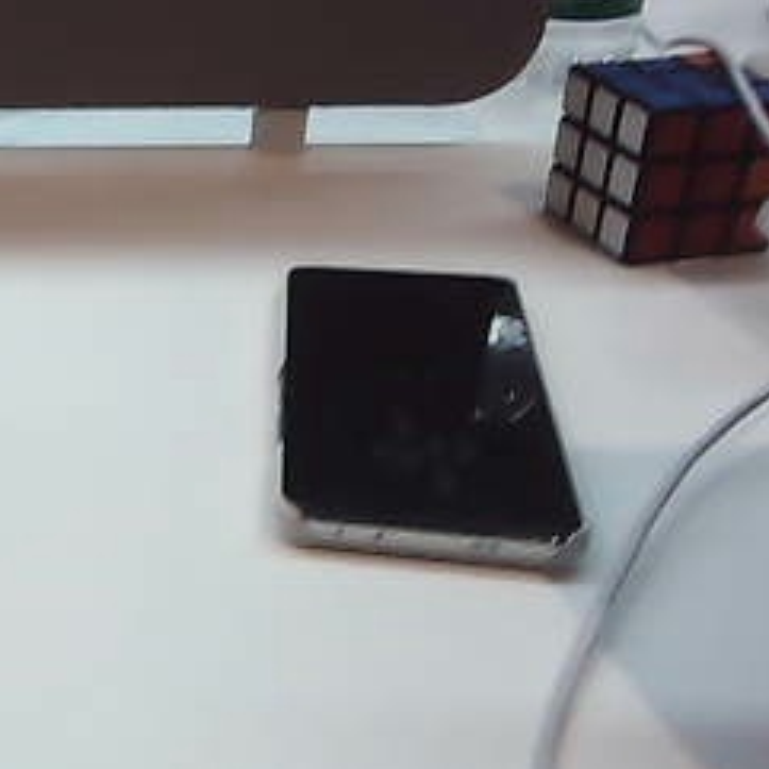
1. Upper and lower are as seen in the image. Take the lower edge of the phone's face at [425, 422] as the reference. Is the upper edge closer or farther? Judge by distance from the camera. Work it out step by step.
Normal (right, down, forward): x=0.11, y=-0.87, z=-0.47
Result: farther
